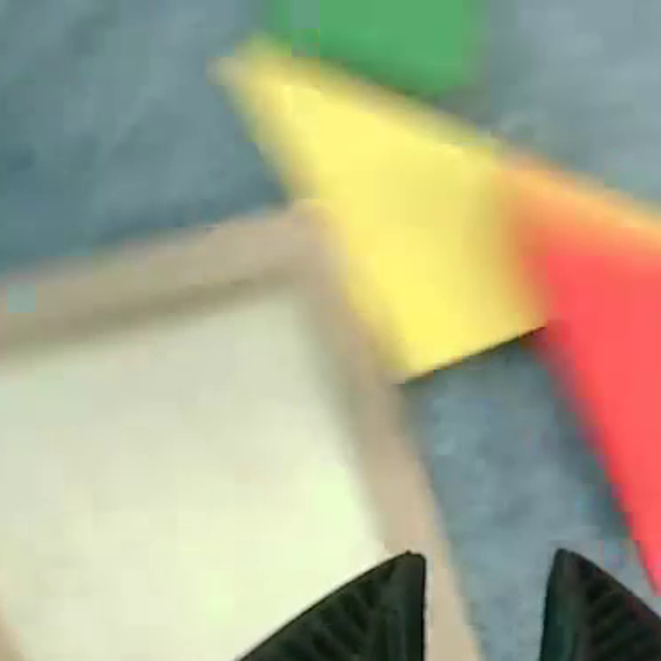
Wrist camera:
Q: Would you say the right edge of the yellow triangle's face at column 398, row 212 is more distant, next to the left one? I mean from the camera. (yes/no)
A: no
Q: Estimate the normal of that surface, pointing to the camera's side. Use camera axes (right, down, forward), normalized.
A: x=-0.27, y=0.21, z=-0.94
